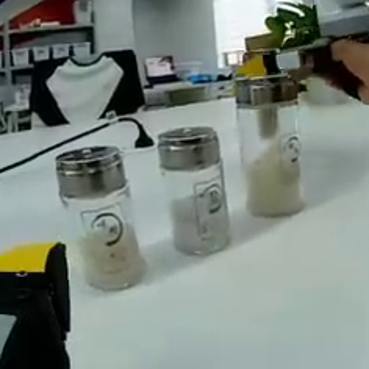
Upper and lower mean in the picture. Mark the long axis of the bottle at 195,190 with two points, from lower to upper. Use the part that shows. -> 205,253 and 186,127
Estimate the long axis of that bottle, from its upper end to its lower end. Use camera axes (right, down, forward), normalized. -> (0.14, 0.96, 0.26)
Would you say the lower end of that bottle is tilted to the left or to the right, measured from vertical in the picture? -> to the right
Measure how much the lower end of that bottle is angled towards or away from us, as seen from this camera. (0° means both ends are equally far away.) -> away from us by 17°
